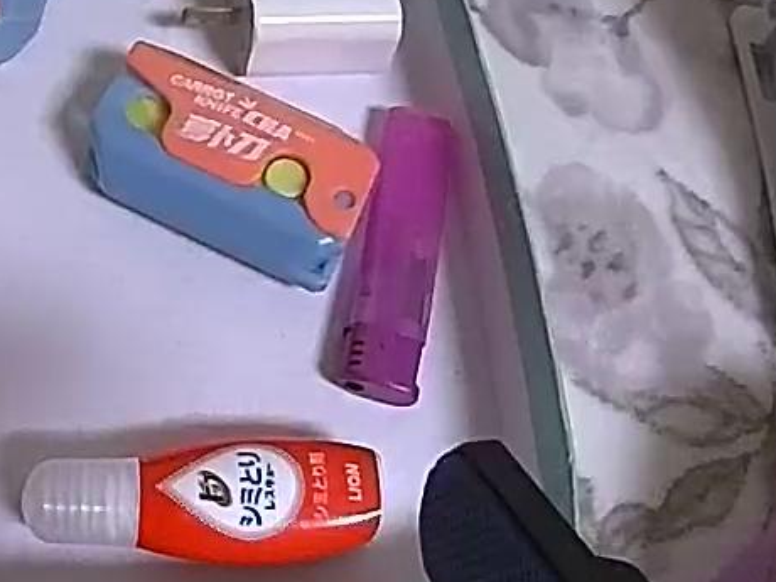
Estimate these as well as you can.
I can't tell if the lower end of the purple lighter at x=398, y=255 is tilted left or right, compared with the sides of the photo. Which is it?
left

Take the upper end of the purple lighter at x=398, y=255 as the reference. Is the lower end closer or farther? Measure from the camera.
closer

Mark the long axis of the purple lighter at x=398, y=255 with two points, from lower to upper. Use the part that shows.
x=368, y=399 and x=421, y=110

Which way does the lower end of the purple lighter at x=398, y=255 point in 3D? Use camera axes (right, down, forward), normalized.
(-0.16, 0.86, -0.48)

